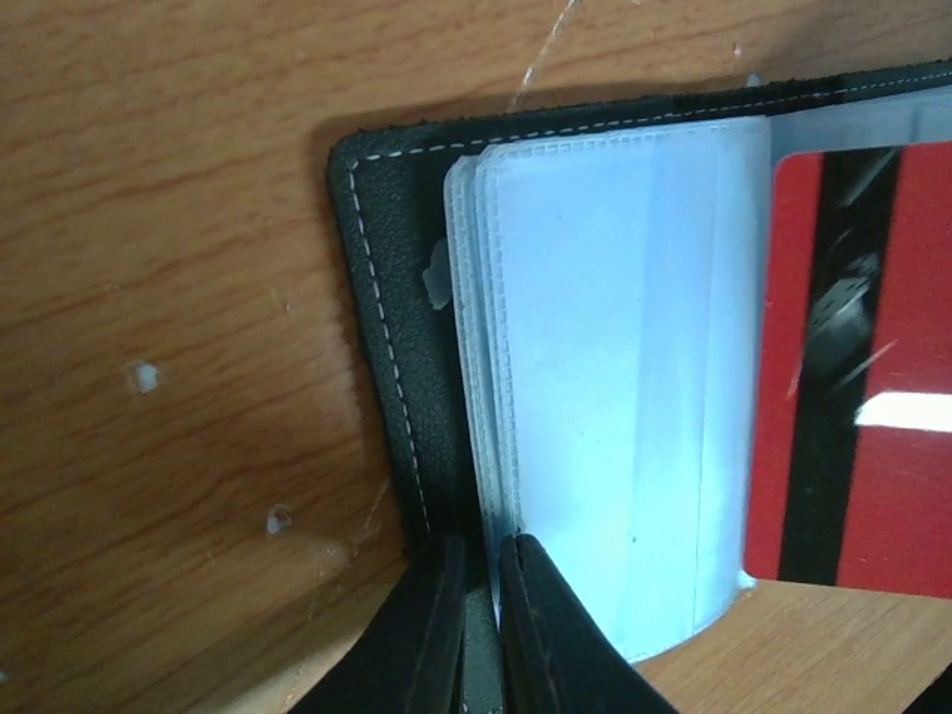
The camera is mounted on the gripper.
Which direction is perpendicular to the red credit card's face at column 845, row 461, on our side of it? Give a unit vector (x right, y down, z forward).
(-0.43, 0.24, -0.87)
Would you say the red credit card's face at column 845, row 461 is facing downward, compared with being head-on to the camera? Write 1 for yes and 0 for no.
1
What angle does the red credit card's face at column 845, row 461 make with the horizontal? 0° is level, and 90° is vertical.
52°
